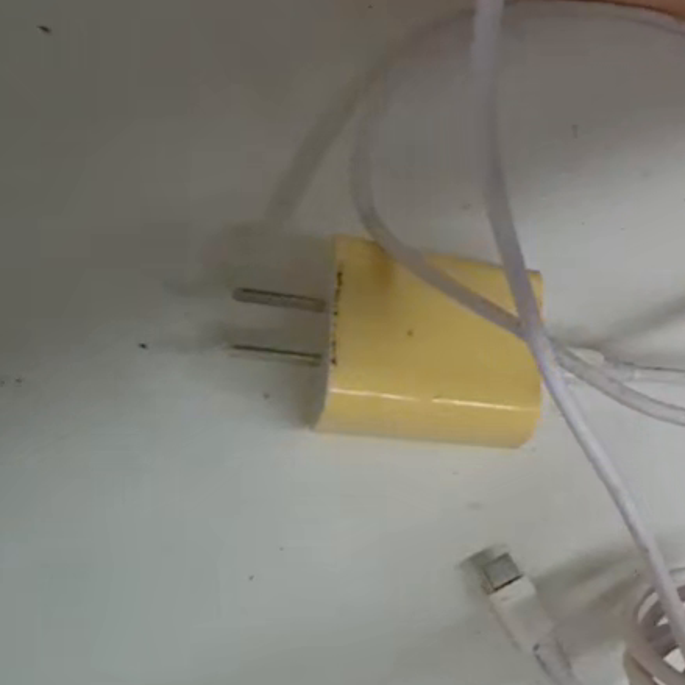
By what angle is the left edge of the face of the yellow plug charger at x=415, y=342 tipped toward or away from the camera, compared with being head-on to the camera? 12 degrees toward the camera
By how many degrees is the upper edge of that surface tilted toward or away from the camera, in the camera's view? 15 degrees away from the camera
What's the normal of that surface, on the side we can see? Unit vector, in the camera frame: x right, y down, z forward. x=0.15, y=-0.26, z=-0.95
